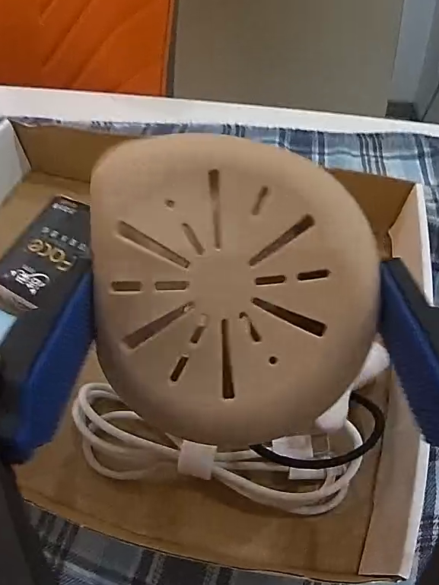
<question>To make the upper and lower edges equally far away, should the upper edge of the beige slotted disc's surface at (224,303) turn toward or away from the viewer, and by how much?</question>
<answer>Turn it 2° away from the viewer.</answer>
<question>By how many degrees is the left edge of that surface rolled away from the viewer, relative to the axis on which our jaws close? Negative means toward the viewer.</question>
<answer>3</answer>
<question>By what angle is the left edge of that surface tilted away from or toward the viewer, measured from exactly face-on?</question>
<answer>4° away.</answer>
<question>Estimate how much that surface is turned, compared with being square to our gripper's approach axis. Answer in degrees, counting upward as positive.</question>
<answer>33</answer>
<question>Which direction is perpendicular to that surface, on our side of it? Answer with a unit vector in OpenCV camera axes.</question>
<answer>[-0.09, 0.01, -1.00]</answer>
